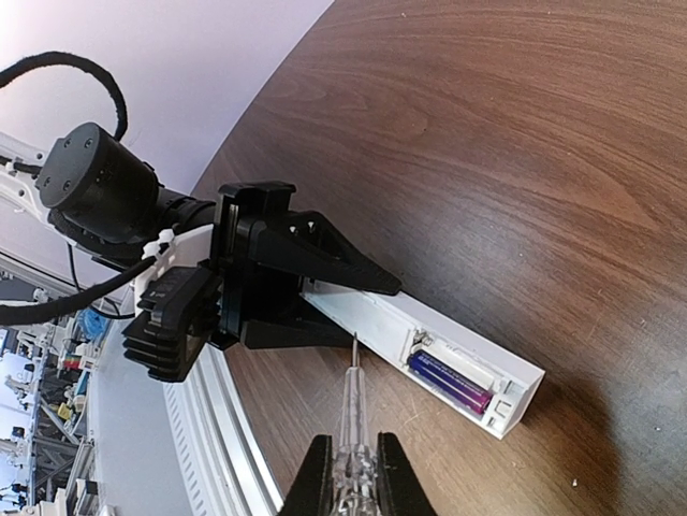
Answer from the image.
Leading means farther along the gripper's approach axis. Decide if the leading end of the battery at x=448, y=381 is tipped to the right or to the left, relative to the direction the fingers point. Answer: Left
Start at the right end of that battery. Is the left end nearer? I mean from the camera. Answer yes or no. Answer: No
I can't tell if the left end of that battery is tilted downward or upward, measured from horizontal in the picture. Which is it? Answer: Up
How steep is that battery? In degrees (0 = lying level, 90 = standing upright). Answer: 4°
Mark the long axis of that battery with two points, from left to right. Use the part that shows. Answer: x=409, y=356 and x=488, y=406
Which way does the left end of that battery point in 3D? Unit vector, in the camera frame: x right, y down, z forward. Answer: x=-0.62, y=-0.32, z=0.72
